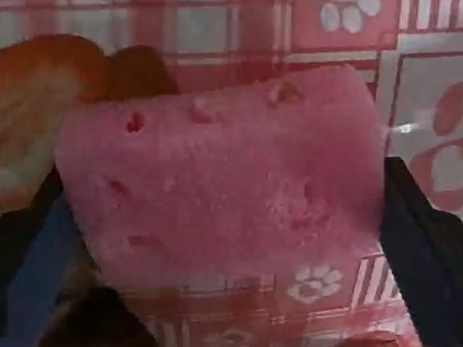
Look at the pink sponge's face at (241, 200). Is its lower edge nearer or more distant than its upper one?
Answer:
More distant
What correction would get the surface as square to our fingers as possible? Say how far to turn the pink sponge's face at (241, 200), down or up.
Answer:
Turn it down by 3 degrees
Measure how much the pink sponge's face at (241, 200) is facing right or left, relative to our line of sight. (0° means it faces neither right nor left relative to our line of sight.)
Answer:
Right by 8 degrees
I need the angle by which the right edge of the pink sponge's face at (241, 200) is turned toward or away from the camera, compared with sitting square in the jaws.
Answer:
Away by 5 degrees
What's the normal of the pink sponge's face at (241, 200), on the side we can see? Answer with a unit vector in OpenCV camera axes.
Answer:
x=0.10, y=0.47, z=-0.88
